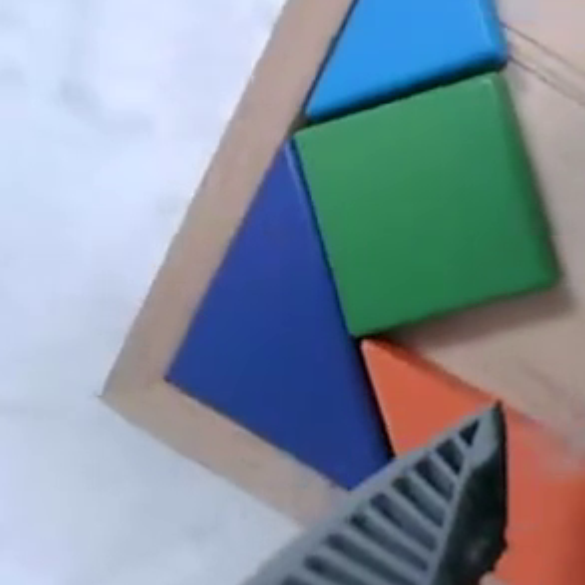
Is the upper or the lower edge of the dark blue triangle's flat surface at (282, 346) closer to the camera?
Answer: the upper edge
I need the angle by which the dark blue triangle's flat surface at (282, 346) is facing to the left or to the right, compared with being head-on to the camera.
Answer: 36° to the left
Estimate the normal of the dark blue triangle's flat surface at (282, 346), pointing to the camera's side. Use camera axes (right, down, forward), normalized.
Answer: x=-0.57, y=0.13, z=-0.81
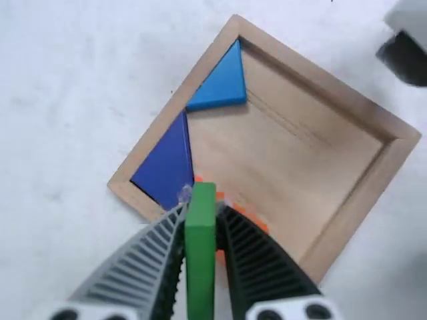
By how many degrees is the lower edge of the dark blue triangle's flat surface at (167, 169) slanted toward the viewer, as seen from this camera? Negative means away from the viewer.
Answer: 5
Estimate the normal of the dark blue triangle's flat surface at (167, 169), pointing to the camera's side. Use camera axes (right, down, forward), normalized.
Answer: x=-0.07, y=-0.12, z=-0.99
